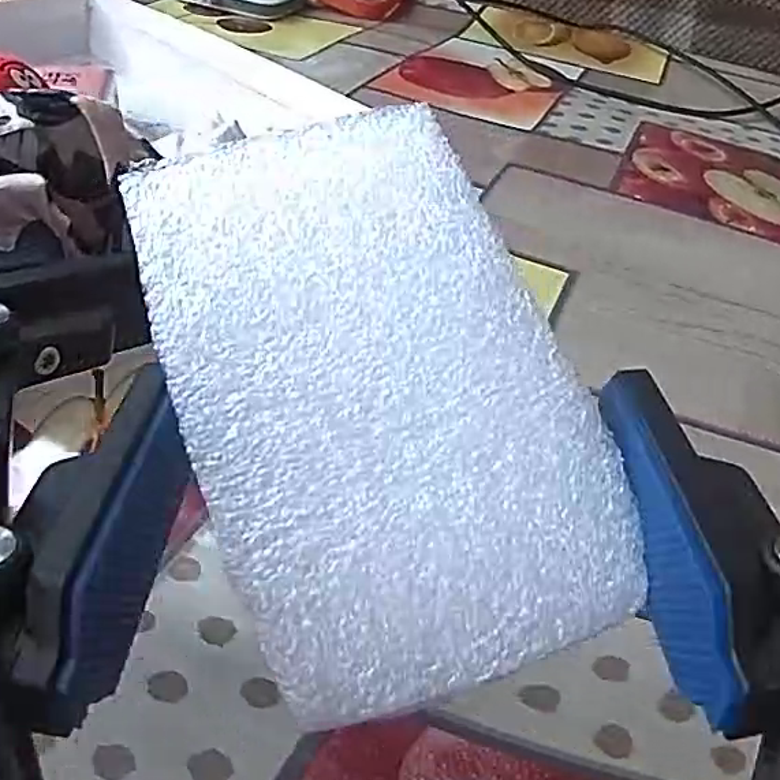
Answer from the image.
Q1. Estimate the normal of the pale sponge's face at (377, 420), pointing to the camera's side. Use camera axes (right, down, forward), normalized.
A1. (-0.03, -0.37, -0.93)

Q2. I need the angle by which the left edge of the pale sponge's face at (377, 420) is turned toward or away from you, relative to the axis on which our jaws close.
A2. away by 2 degrees

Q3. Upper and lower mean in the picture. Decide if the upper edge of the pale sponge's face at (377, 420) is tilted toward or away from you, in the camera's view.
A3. away

